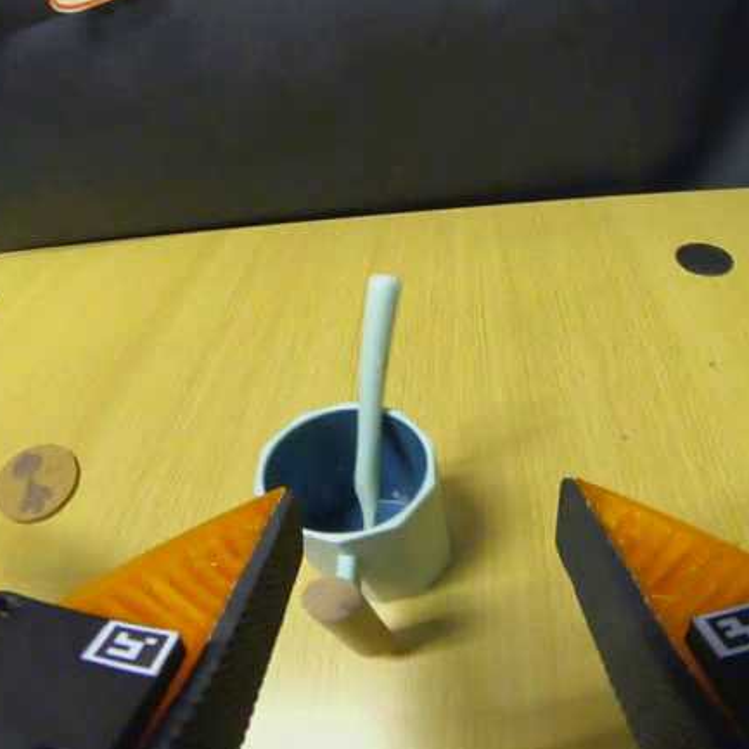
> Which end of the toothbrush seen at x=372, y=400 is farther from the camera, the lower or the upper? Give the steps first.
Ends: lower x=364, y=526; upper x=381, y=273
Axis, upper to lower (right, down, forward): x=-0.06, y=0.95, z=0.31
Result: lower
